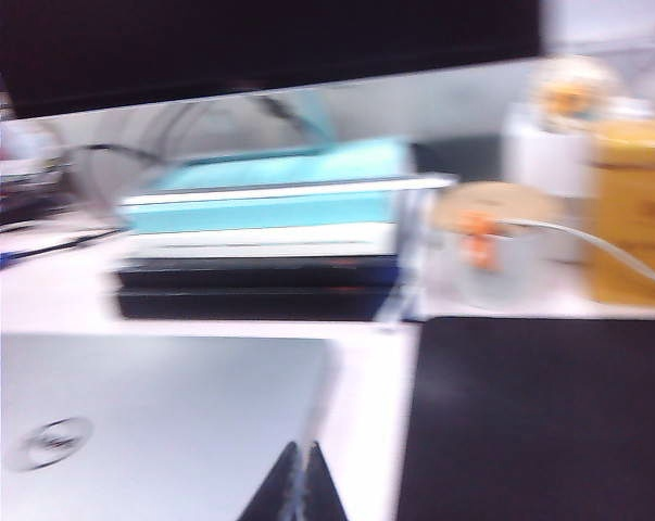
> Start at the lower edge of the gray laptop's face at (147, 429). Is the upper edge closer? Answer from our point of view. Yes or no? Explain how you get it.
Normal (right, down, forward): x=-0.13, y=-0.88, z=-0.46
Result: No.
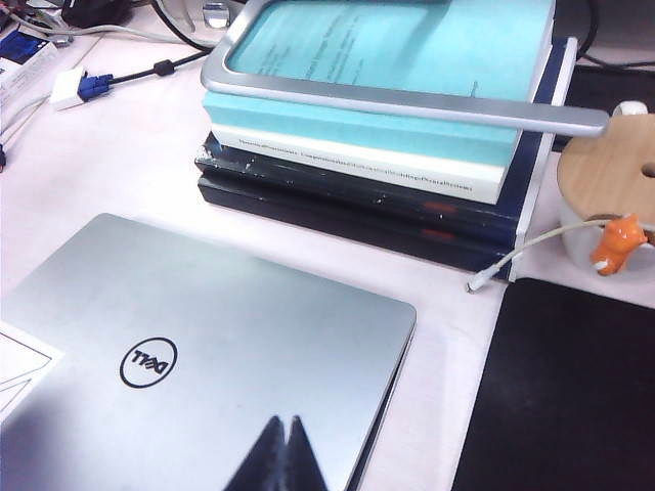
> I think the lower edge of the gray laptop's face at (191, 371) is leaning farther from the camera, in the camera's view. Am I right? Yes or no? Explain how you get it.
Normal (right, down, forward): x=-0.19, y=-0.52, z=-0.84
Result: No.
